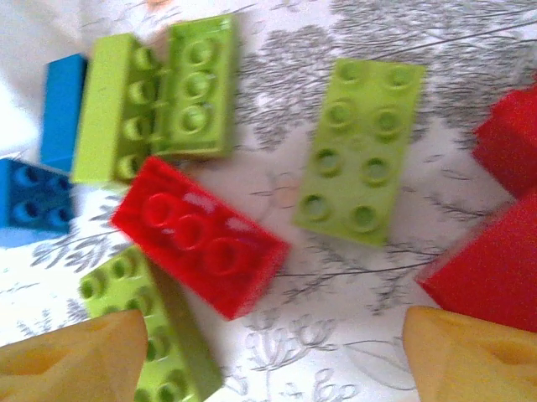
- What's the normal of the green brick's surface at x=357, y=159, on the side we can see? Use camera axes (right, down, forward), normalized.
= (-0.30, -0.20, -0.93)
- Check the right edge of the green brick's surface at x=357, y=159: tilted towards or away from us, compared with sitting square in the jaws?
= Towards.
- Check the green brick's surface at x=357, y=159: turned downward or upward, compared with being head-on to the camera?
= Up.
